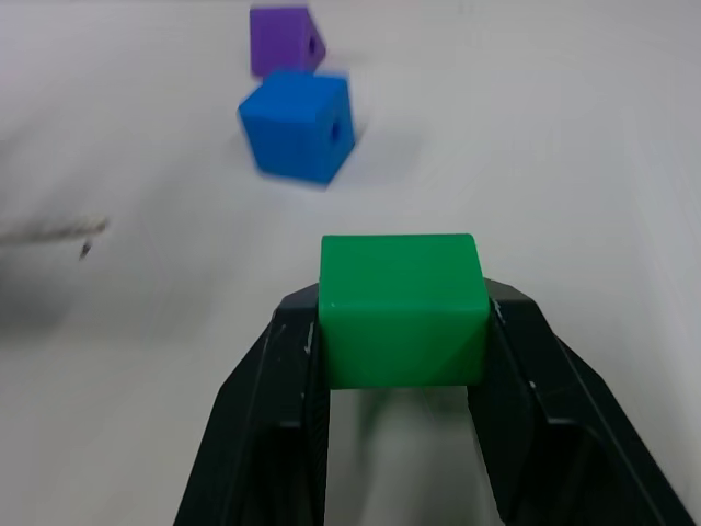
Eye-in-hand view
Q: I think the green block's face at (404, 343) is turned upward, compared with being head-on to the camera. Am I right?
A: Nope.
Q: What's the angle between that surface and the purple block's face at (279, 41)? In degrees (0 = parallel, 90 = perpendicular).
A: 8°.
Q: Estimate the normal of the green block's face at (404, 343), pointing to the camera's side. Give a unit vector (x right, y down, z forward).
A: (-0.04, 0.49, -0.87)
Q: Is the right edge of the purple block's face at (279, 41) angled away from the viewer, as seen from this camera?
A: Nope.
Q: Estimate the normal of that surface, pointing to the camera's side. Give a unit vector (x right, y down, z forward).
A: (-0.16, 0.53, -0.83)
